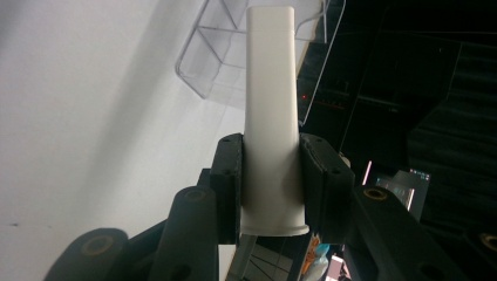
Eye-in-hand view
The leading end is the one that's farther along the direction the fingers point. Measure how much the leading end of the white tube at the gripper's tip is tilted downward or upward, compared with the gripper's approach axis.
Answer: up by 62 degrees
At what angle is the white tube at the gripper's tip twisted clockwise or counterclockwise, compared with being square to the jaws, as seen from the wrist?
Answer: 0 degrees
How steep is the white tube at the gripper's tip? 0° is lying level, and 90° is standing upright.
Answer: 19 degrees
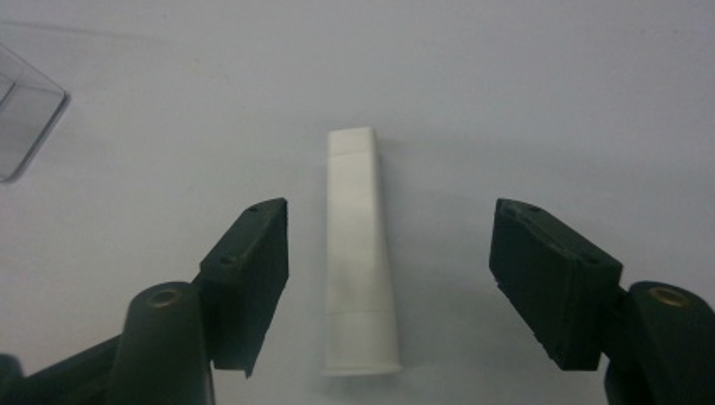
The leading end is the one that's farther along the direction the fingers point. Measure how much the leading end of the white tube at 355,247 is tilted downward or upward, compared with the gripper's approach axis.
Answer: up by 51 degrees
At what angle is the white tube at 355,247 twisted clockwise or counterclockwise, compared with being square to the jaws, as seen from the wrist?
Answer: CCW by 3 degrees
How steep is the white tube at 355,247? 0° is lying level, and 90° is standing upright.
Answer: 2 degrees
